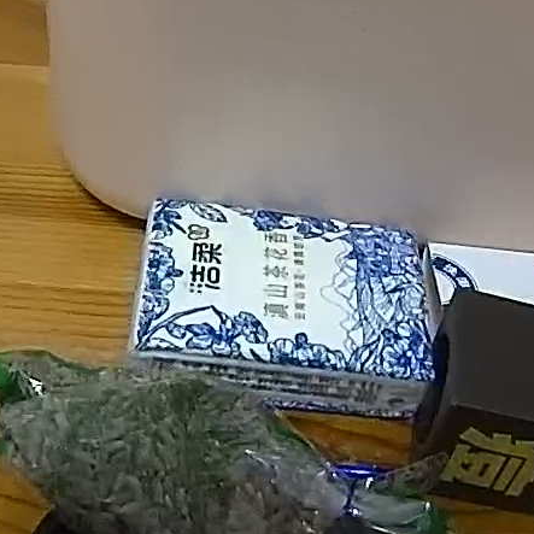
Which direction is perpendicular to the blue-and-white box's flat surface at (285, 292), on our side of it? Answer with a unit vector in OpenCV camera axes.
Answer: (0.15, -0.70, -0.69)
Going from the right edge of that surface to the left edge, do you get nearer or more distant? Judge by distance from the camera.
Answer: Nearer
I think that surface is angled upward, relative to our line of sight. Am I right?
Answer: Yes
